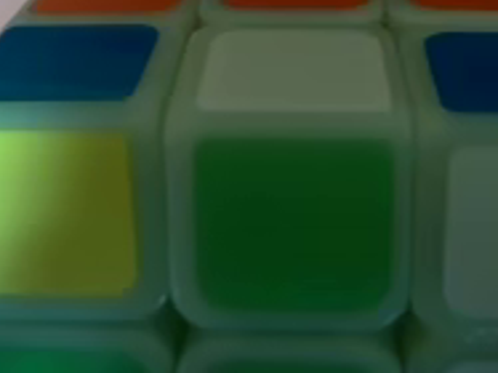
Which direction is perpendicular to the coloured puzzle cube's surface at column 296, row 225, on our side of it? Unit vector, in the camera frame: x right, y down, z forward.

x=-0.08, y=0.51, z=-0.86

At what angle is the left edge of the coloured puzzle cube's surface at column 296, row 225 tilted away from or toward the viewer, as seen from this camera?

2 degrees away from the viewer

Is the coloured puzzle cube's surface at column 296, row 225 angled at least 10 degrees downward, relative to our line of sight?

yep

